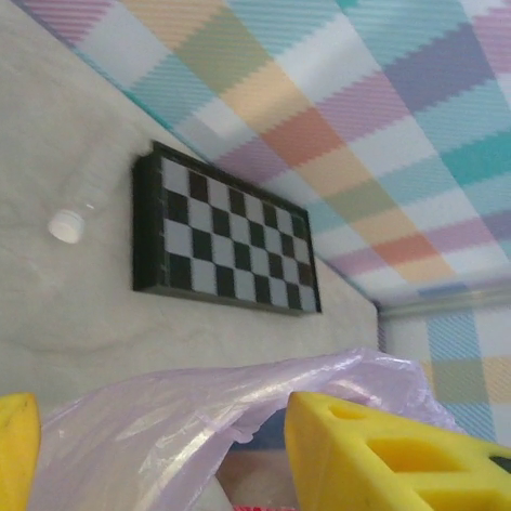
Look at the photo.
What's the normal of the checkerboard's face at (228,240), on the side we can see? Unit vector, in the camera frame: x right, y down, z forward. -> (0.80, -0.24, -0.55)
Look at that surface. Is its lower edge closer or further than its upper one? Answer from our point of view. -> closer
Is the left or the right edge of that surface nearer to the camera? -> left
